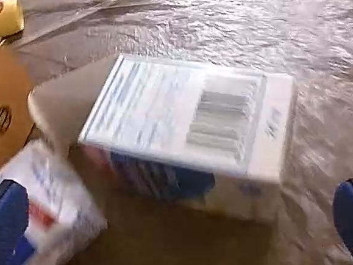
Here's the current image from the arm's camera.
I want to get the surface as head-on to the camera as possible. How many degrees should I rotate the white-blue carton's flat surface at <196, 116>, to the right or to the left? Turn it 8 deg right.
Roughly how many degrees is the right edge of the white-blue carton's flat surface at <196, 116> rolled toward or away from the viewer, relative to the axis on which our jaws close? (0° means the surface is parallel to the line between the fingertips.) 8 deg toward.
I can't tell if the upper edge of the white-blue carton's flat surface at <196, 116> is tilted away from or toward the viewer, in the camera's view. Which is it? Away.
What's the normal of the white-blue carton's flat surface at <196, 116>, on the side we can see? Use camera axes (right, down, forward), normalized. [-0.16, -0.49, -0.86]
